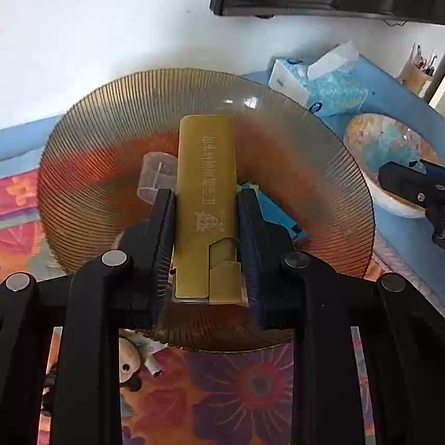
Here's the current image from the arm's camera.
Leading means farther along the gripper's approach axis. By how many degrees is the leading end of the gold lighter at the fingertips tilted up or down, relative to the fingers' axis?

Up by 38°

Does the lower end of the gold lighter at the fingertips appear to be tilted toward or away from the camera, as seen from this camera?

Toward

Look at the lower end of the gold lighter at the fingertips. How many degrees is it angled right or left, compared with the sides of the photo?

Left by 1°

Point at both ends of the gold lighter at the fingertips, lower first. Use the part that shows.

(206, 306) and (208, 114)

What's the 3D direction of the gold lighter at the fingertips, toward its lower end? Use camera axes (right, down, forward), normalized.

[0.01, 0.95, -0.31]

